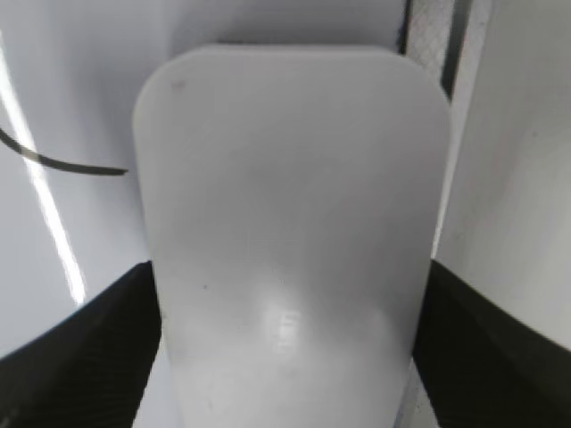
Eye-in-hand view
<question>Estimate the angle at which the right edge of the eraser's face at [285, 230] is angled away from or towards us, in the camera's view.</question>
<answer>0°.</answer>
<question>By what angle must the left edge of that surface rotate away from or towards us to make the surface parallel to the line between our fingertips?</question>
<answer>Turn it 1° towards us.</answer>
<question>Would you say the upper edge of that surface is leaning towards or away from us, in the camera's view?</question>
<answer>Towards.</answer>
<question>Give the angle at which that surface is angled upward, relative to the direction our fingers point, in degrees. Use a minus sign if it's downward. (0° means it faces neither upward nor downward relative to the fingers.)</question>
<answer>-1</answer>
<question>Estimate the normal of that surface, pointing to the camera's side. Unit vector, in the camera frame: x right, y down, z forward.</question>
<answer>[0.00, 0.47, -0.88]</answer>
